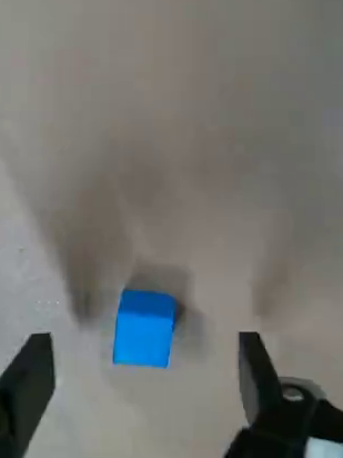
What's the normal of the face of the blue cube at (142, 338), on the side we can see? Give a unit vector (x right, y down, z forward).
(0.00, 0.23, -0.97)

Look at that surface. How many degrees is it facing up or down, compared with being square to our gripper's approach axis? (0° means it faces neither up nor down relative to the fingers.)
2 deg down

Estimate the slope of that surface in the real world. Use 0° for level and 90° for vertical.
2 deg

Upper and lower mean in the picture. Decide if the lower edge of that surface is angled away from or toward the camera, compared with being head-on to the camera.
away from the camera

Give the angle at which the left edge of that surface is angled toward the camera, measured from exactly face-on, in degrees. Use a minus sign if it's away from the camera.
-4

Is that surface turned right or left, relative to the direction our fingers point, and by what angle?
0 deg

